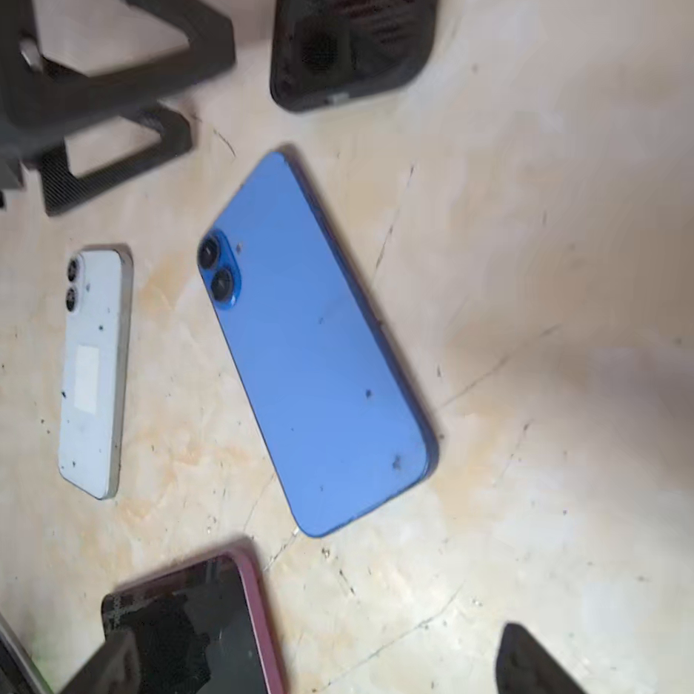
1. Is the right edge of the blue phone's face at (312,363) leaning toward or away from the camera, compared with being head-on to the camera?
Toward
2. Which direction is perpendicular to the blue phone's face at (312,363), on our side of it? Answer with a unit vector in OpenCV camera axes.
x=-0.59, y=-0.06, z=-0.81
